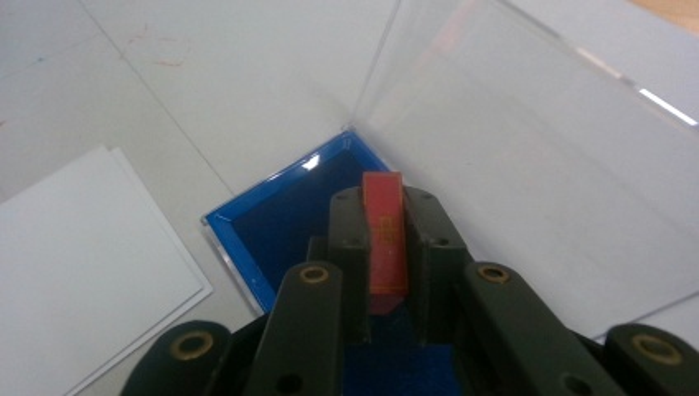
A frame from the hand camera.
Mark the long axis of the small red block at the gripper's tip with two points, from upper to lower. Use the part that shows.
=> (383, 171) and (391, 312)
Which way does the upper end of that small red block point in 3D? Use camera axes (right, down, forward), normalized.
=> (0.00, -0.88, 0.47)
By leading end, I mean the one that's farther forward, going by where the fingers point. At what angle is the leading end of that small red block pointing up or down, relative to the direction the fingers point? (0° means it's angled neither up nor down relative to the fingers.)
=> 44° up
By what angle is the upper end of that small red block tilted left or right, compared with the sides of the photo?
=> 3° left
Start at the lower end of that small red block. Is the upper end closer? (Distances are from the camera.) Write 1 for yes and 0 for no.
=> 0
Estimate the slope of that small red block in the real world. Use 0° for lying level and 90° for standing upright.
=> 0°
